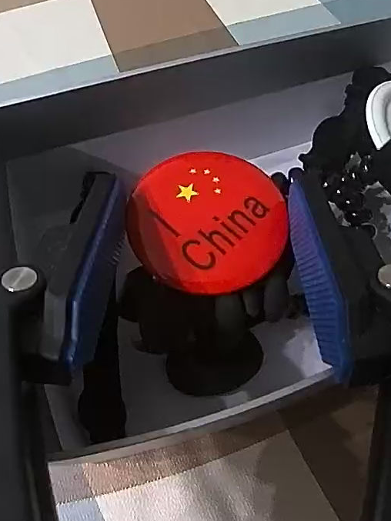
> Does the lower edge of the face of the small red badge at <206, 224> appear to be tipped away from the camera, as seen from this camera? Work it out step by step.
Normal (right, down, forward): x=0.02, y=-0.27, z=-0.96
Result: No
